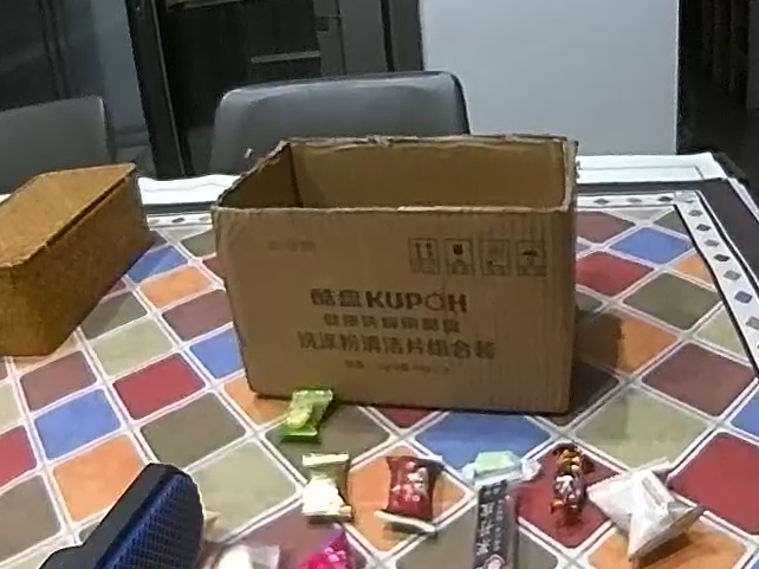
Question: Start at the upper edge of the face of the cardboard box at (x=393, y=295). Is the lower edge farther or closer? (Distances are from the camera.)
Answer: farther

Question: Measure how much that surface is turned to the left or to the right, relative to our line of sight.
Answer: left by 17 degrees

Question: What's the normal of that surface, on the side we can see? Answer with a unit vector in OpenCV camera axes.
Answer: x=-0.26, y=0.49, z=-0.83

